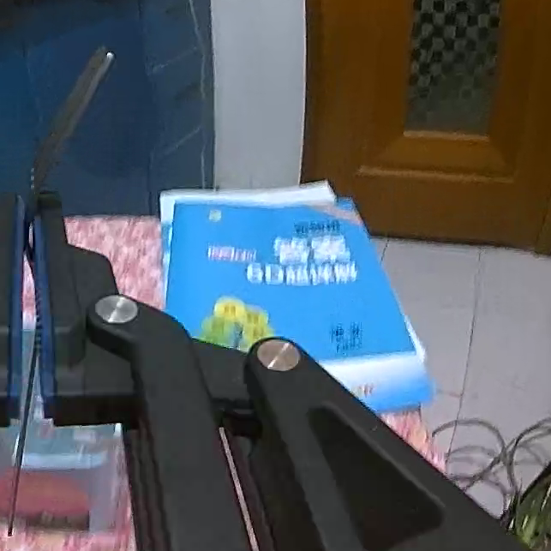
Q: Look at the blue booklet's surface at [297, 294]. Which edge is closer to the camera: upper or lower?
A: lower
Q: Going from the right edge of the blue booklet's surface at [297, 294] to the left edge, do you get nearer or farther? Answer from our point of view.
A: nearer
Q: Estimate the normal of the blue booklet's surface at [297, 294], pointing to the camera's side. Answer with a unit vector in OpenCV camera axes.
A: (0.15, -0.80, -0.59)
